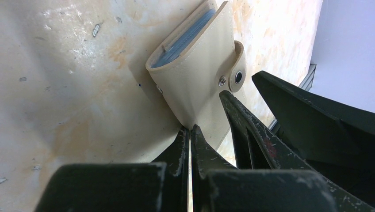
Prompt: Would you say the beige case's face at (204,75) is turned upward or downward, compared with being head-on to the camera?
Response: downward

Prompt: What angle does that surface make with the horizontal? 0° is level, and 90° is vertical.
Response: 6°

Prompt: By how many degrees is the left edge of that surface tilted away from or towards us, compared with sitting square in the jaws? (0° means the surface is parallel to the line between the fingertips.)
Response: towards us by 51°

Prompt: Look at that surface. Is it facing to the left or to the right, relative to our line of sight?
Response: to the right

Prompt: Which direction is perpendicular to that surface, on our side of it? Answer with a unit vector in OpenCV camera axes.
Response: x=0.77, y=0.32, z=-0.55

